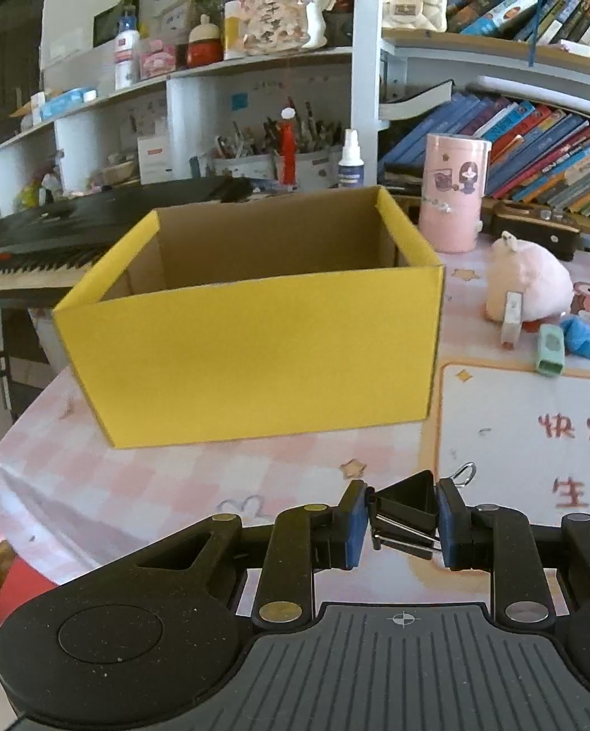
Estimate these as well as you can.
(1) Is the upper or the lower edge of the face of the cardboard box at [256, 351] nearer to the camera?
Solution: upper
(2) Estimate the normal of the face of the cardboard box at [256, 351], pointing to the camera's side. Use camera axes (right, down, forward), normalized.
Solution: (0.01, 0.60, -0.80)
